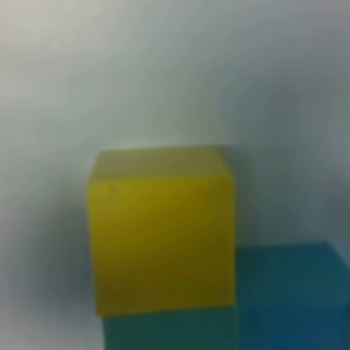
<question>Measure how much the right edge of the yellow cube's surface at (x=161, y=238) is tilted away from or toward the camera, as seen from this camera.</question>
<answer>4° away</answer>
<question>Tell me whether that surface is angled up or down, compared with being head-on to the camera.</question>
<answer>down</answer>
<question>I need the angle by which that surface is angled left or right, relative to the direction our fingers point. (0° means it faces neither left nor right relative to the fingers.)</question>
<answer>2° right</answer>
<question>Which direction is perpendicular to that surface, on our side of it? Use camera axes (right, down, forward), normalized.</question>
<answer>[0.09, 0.29, -0.95]</answer>
